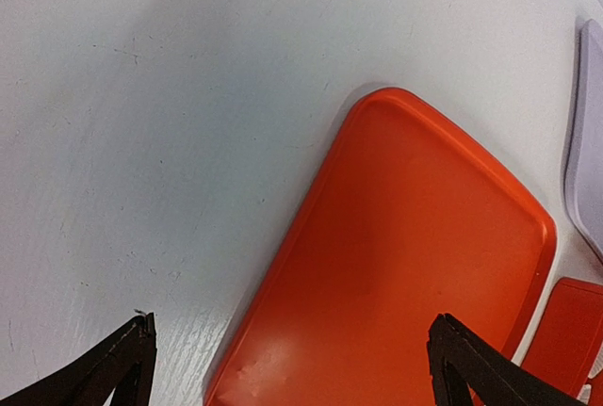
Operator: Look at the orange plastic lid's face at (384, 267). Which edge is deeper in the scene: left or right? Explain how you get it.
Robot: Normal (right, down, forward): (0.28, 0.09, -0.96)
Result: Right
